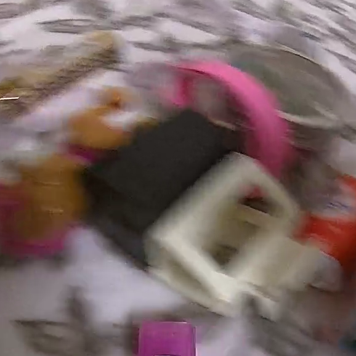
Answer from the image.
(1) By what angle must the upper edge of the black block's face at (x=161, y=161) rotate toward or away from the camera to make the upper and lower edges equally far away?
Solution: Turn it toward the camera by 43 deg
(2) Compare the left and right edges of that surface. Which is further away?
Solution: The right edge
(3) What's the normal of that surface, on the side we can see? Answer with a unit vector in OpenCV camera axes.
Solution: (0.15, -0.65, -0.75)
